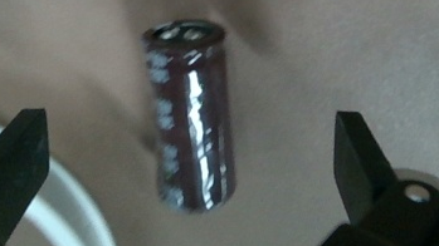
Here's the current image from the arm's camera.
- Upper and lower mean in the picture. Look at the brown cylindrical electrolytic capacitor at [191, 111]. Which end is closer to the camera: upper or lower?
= upper
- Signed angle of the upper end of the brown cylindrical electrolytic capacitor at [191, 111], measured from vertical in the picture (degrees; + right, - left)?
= -5
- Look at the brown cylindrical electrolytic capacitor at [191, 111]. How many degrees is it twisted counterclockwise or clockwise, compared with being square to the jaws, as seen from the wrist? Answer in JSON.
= {"direction": "counterclockwise", "degrees": 3}
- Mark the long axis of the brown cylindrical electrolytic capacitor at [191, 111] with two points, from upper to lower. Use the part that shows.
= [184, 20] and [200, 211]
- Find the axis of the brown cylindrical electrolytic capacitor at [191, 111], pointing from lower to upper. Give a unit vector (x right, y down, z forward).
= x=-0.07, y=-0.88, z=-0.47
